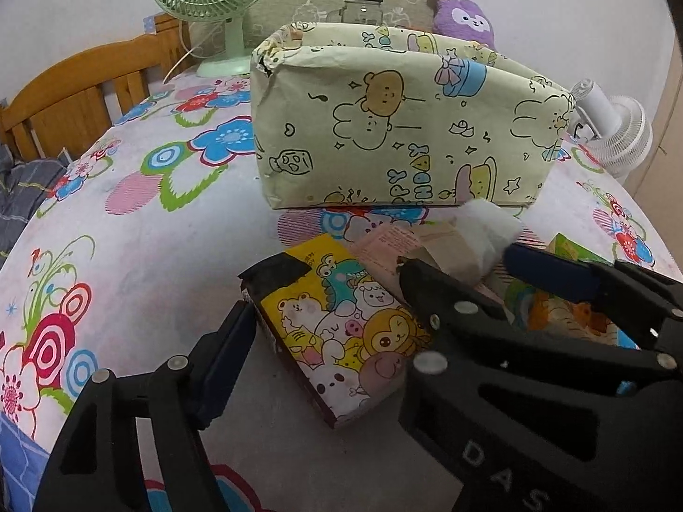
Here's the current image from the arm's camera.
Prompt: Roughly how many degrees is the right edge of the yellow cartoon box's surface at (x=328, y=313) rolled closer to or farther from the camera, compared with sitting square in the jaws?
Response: 0 deg.

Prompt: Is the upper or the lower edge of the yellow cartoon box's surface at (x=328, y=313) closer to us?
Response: The lower edge.

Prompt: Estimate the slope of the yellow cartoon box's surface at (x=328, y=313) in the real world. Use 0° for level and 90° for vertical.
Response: 2 deg.

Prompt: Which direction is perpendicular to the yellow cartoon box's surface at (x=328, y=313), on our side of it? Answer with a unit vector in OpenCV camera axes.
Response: x=0.01, y=-0.62, z=-0.79

